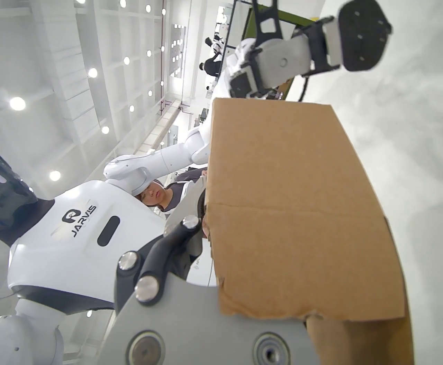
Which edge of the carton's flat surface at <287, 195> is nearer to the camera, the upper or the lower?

Lower.

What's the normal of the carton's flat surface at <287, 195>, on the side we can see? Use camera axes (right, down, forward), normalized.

x=0.03, y=-0.55, z=-0.84

